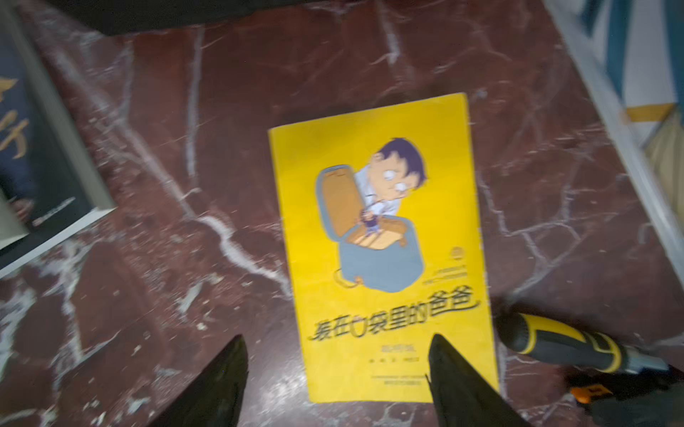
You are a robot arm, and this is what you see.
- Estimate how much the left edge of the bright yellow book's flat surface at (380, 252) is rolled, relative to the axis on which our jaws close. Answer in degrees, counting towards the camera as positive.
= -6
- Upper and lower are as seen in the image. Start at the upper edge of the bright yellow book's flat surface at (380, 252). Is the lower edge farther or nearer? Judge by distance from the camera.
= Farther
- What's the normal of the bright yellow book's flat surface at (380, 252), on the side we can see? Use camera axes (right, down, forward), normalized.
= [-0.09, 0.08, -0.99]
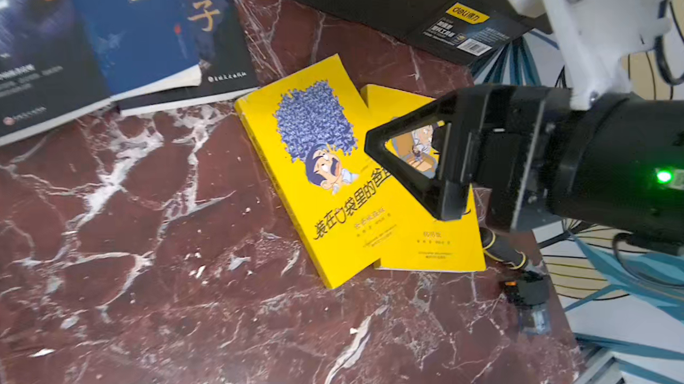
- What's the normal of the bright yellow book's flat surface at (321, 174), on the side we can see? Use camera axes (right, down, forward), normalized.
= [0.56, -0.21, -0.80]
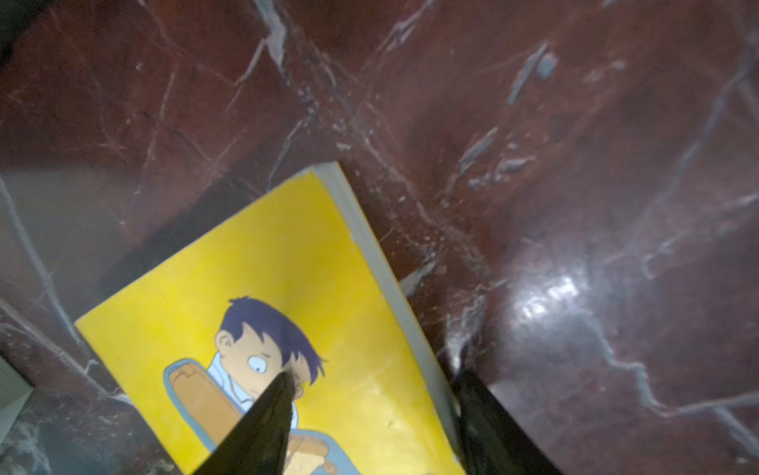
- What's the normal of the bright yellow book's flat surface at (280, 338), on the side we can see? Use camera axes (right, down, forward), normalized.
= [-0.19, 0.29, -0.94]
